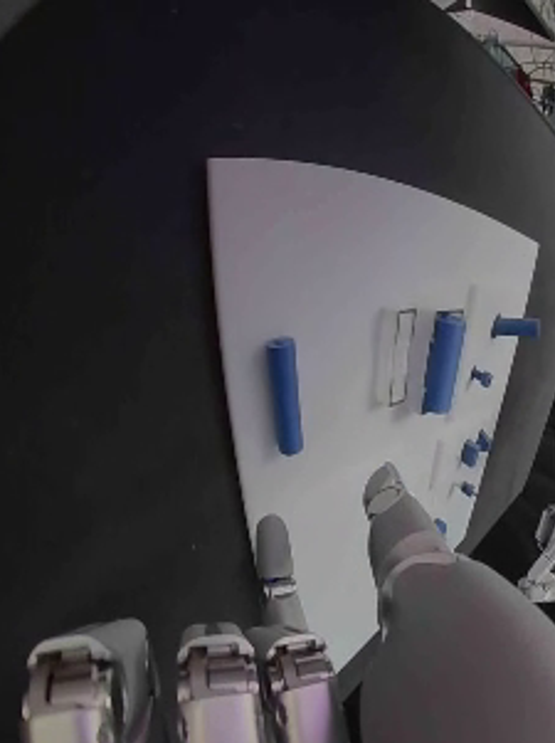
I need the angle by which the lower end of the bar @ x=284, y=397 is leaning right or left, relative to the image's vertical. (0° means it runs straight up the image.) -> 5 deg right
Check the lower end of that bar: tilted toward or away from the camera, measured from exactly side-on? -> Away from the camera
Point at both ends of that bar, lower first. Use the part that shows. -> x=290, y=456 and x=279, y=338
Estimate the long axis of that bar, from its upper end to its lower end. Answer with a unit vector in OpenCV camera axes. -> [0.12, 0.94, 0.32]
